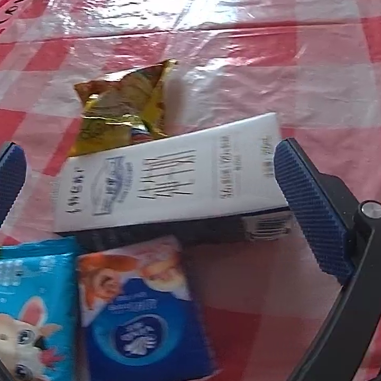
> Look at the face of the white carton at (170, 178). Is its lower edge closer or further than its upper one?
Closer.
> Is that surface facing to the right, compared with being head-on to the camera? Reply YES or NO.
NO
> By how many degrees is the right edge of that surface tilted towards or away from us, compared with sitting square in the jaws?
Towards by 25 degrees.
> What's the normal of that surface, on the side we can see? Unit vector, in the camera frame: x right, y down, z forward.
x=-0.35, y=-0.48, z=-0.81
